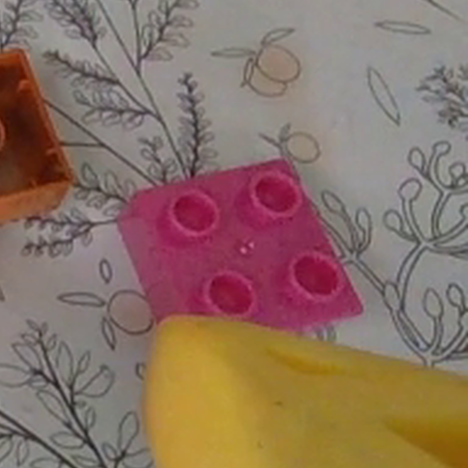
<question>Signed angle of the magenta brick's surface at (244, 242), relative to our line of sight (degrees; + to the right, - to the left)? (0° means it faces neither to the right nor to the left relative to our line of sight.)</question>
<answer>16</answer>
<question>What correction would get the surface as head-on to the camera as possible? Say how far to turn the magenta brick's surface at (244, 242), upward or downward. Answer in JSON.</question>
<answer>{"turn": "down", "degrees": 16}</answer>
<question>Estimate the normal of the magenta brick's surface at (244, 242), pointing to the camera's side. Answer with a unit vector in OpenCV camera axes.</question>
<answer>x=0.25, y=-0.28, z=-0.93</answer>
